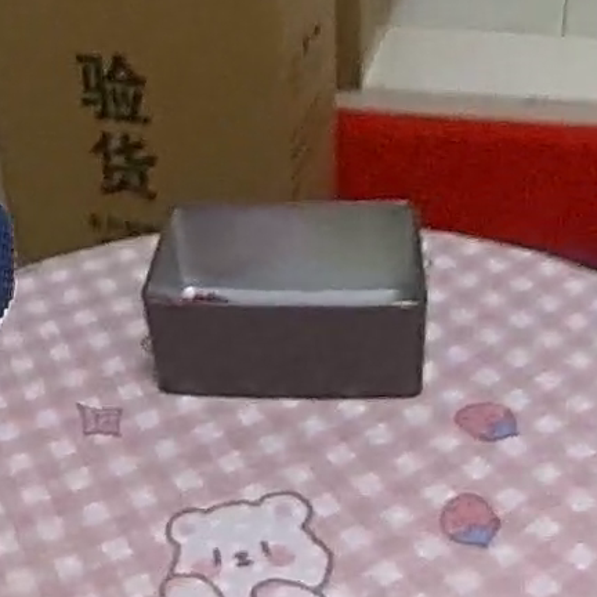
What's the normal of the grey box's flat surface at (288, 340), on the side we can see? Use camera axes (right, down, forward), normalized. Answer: (-0.05, 0.63, -0.77)
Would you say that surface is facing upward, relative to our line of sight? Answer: No.
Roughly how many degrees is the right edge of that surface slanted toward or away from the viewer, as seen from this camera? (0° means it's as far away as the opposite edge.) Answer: Toward by 4 deg.
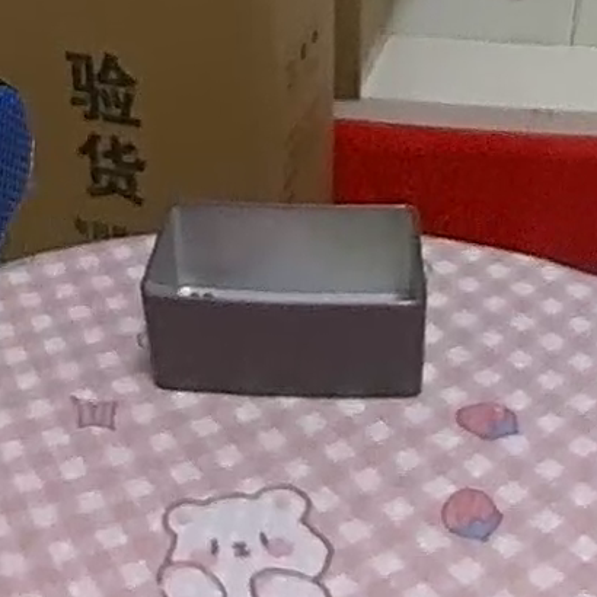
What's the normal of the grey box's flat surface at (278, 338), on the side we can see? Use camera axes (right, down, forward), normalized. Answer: (-0.05, 0.61, -0.79)
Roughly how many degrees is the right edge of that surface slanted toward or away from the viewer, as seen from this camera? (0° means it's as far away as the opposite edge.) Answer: Toward by 5 deg.
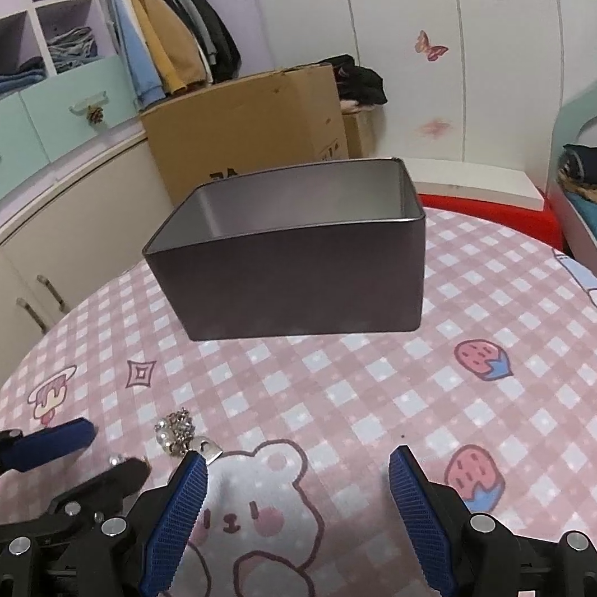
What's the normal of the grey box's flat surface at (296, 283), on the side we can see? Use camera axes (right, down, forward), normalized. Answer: (-0.11, 0.65, -0.75)
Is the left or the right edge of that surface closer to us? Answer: Right.
